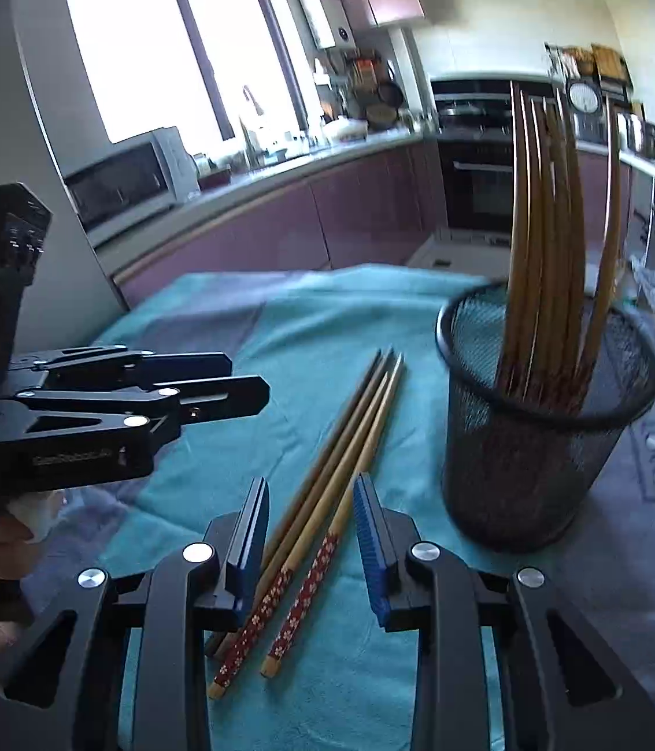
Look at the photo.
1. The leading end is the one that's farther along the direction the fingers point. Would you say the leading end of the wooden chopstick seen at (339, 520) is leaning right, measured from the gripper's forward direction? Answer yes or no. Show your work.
Ends: upper (403, 356); lower (265, 676)
Axis, lower to upper (right, down, forward): (0.37, -0.65, 0.66)
Fingers: (-0.05, -0.19, 0.98)
Result: yes
